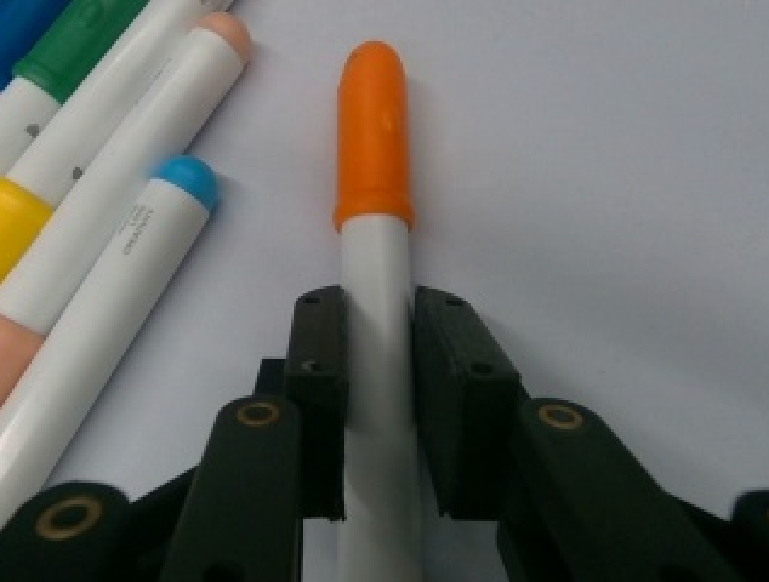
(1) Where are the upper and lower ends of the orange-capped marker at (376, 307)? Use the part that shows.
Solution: (367, 42) and (385, 581)
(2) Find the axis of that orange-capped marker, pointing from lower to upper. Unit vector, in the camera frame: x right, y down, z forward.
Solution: [-0.04, -0.97, 0.24]
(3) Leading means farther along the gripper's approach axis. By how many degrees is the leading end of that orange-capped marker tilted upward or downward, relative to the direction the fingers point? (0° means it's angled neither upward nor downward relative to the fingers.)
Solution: Upward by 58 degrees.
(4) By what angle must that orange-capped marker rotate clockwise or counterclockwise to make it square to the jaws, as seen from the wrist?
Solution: Turn it clockwise by 1 degree.
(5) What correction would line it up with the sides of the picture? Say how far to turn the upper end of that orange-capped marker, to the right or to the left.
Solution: Turn it to the right by 2 degrees.
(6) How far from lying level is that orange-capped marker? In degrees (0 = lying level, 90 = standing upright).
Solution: 3 degrees.
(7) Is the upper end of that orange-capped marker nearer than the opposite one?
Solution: No.
